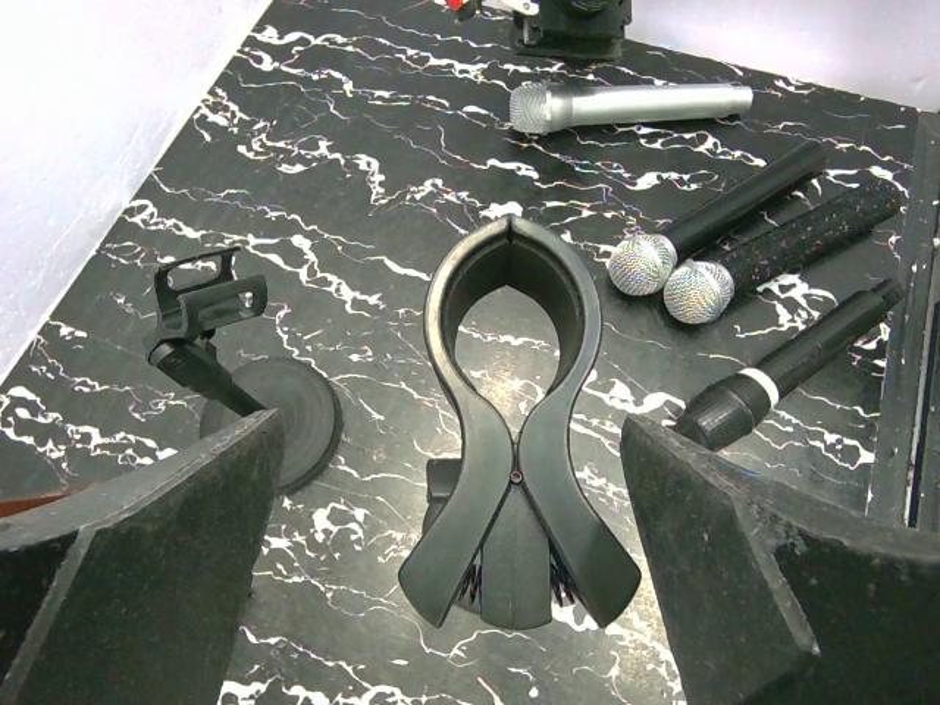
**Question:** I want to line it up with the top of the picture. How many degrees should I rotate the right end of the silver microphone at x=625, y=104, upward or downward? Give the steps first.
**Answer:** Ends: right x=752, y=98; left x=510, y=110
Result: Turn it 3° downward

